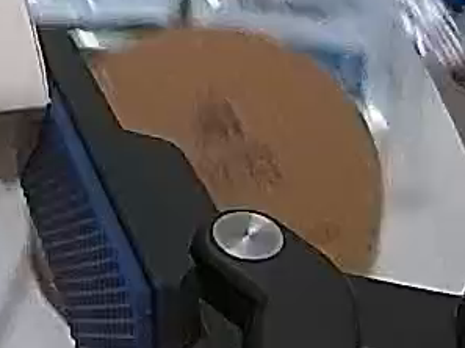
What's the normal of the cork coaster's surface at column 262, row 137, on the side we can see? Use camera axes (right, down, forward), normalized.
x=0.19, y=-0.32, z=-0.93
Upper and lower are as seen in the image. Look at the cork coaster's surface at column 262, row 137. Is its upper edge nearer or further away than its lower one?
further away
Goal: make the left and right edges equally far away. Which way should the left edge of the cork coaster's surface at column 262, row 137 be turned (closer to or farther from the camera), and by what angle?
turn it farther from the camera by 13°
